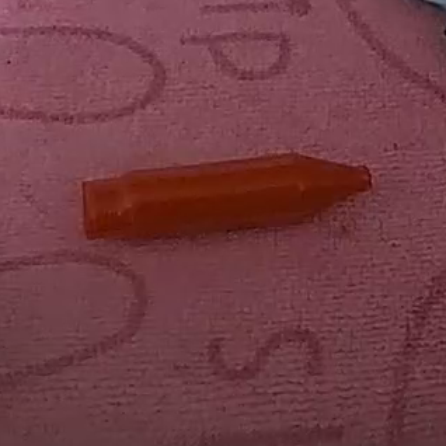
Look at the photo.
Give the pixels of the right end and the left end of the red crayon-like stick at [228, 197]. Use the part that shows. [372, 180] and [82, 211]
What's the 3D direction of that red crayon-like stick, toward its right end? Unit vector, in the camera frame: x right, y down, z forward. x=0.99, y=-0.11, z=0.12
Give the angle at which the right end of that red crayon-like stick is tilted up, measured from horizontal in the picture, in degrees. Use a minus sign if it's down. 6
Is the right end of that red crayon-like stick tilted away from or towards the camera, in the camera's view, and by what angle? 7 deg away from the camera
